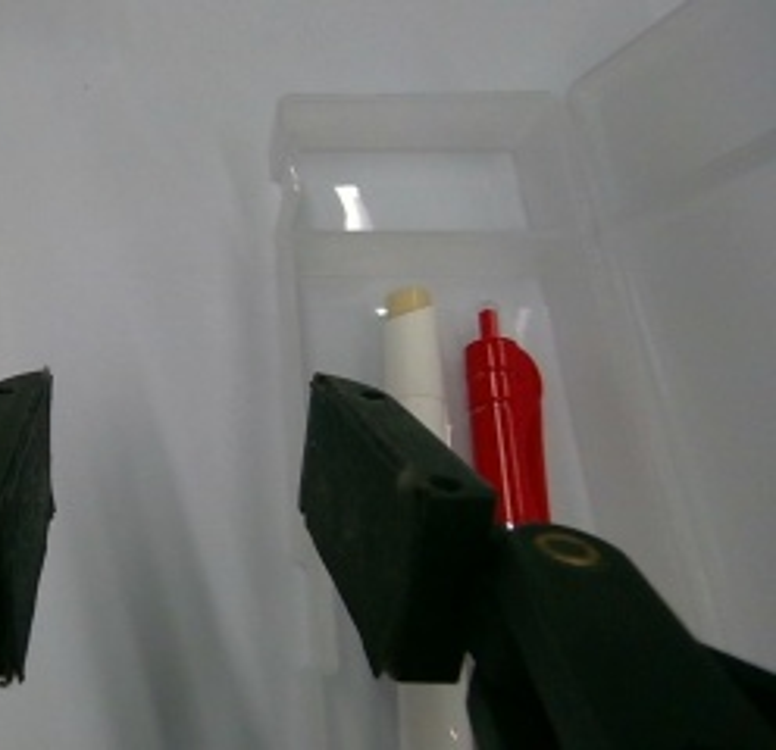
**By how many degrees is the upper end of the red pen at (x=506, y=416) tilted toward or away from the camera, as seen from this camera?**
18 degrees away.

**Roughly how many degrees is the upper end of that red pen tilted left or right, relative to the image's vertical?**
9 degrees left.

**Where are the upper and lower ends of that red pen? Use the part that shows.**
(x=489, y=309) and (x=523, y=525)

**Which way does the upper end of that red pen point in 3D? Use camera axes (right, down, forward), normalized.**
x=-0.08, y=-0.93, z=0.36

